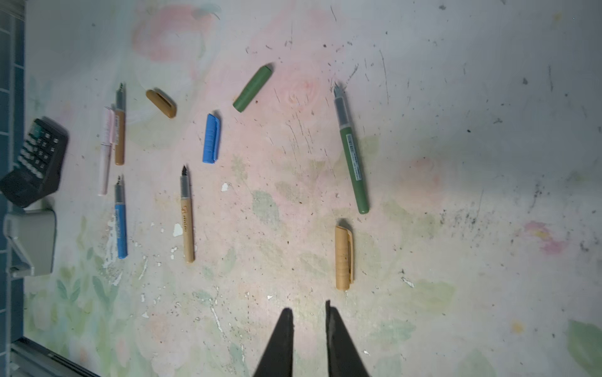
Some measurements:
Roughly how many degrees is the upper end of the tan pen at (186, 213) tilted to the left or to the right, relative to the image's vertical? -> 4 degrees left
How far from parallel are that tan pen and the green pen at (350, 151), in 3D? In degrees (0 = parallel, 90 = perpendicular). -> 8 degrees
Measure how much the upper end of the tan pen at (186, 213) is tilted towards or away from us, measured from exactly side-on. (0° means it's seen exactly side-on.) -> 0 degrees
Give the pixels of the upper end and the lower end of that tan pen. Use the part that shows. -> (183, 165) and (190, 262)
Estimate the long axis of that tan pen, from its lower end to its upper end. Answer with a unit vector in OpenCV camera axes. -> (-0.08, -0.99, 0.07)
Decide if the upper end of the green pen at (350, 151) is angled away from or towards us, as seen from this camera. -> away
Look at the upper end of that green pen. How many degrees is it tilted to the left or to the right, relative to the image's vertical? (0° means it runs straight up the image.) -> 13 degrees left
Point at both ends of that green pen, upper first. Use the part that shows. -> (335, 84) and (365, 213)
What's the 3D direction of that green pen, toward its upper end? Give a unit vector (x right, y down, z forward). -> (-0.21, -0.97, 0.13)
